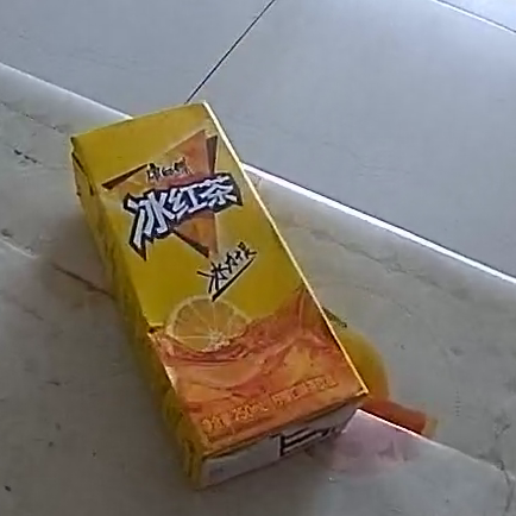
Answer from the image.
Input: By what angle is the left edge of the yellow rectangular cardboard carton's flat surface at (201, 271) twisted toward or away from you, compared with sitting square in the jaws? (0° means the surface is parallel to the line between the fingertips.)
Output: 7° toward me
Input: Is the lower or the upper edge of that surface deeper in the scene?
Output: the upper edge
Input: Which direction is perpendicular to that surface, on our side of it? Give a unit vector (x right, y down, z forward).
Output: x=0.12, y=-0.52, z=-0.84
